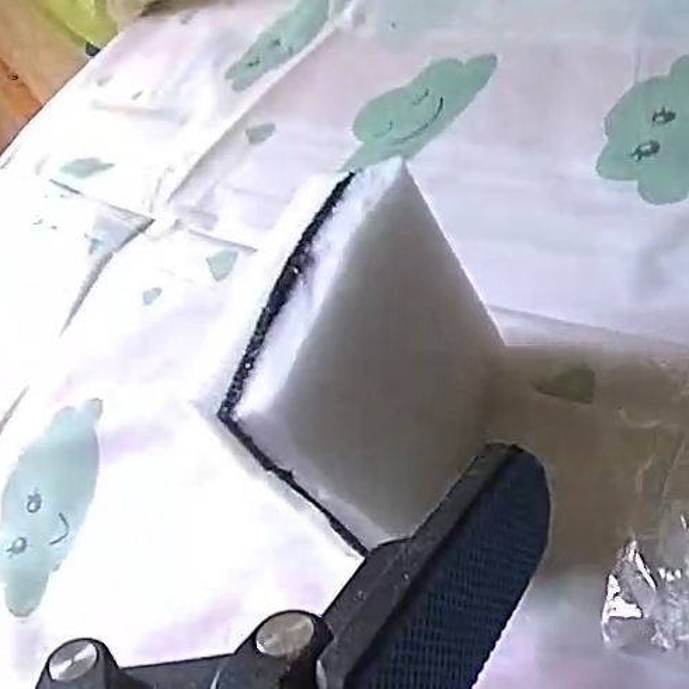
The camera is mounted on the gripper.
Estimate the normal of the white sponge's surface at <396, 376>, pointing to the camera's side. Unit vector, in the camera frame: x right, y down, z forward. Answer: [0.73, 0.05, -0.69]
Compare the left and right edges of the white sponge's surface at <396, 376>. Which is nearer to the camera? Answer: The left edge
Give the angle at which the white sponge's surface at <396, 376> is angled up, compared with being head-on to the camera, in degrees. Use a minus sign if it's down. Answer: -5
